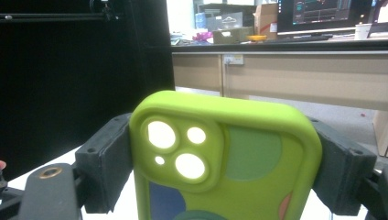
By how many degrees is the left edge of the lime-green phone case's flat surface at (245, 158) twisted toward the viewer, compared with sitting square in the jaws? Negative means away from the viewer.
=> -10
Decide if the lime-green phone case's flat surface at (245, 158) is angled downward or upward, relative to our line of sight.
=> down
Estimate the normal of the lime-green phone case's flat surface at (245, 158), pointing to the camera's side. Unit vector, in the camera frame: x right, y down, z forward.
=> (-0.18, 0.29, -0.94)
